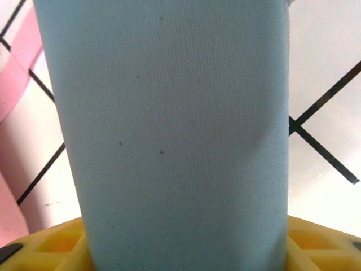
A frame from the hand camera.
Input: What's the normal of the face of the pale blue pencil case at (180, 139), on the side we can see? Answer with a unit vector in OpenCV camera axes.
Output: (-0.04, 0.13, -0.99)
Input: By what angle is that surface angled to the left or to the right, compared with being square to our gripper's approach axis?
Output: 2 deg to the left
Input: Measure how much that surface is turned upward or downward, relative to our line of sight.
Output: 8 deg downward
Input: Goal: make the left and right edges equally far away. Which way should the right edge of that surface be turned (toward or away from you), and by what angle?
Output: Turn it 2 deg away from me
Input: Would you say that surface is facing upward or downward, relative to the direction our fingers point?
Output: Upward
